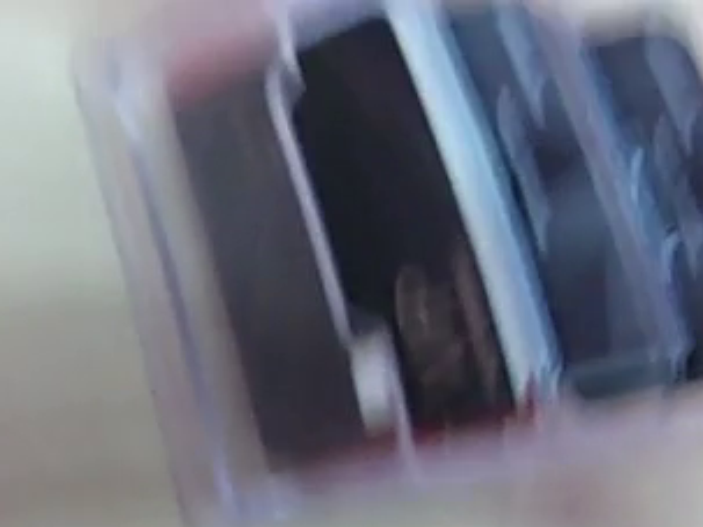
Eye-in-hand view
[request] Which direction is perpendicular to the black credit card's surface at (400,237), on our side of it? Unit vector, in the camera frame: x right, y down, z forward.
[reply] (-0.42, -0.12, -0.90)
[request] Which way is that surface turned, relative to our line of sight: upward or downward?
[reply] Up
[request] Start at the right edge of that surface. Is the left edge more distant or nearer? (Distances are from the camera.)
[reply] More distant
